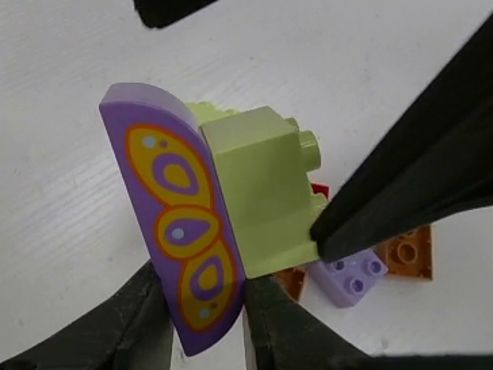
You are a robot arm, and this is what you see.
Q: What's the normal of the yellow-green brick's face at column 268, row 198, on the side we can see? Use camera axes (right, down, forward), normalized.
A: [0.18, 0.26, -0.95]
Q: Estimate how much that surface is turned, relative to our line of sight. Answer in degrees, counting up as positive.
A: -17
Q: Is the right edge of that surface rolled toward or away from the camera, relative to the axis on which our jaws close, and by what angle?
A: 9 degrees away
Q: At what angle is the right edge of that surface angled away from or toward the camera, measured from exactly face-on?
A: 13 degrees away
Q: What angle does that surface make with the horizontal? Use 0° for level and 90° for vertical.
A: 33 degrees
